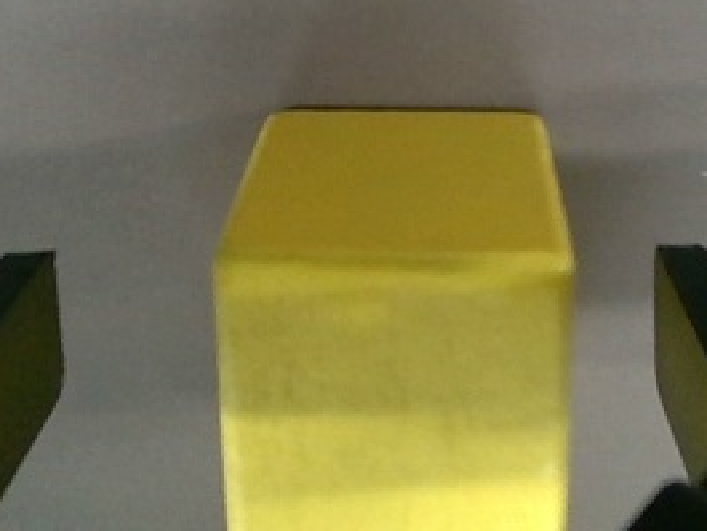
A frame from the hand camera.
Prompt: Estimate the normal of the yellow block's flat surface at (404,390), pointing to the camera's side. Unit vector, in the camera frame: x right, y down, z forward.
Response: [-0.10, 0.53, -0.84]

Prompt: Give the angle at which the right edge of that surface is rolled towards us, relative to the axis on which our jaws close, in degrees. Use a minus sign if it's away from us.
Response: 3

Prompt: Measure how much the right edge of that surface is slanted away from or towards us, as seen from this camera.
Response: towards by 4 degrees

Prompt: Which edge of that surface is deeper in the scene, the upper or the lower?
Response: lower

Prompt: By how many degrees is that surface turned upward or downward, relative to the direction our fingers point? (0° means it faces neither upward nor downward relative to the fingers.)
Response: down by 5 degrees

